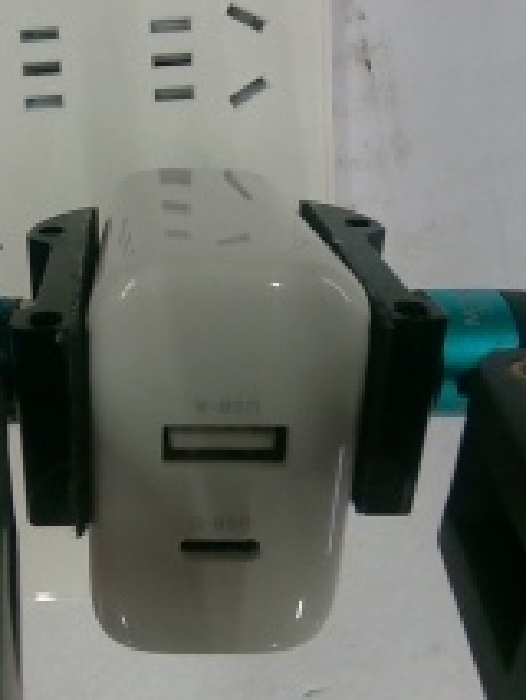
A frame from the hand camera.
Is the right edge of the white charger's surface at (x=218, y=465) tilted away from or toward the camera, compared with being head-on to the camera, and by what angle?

away by 6 deg

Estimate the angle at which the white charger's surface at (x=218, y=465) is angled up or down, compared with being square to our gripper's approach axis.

down by 1 deg

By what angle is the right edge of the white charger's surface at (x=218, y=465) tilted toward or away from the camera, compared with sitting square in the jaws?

toward by 1 deg

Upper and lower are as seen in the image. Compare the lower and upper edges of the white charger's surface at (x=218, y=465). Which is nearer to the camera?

upper

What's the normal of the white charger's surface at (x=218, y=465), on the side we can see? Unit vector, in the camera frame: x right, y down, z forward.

x=0.14, y=0.39, z=-0.91

